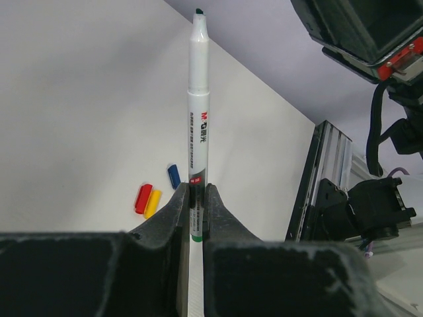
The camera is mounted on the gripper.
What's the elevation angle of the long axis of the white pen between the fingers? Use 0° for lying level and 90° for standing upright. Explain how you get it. Ends: upper x=199, y=8; lower x=197, y=241
Axis, lower to upper (right, down, forward): (0.04, -0.83, -0.56)
Up: (0.46, -0.44, -0.77)
Result: 54 degrees.
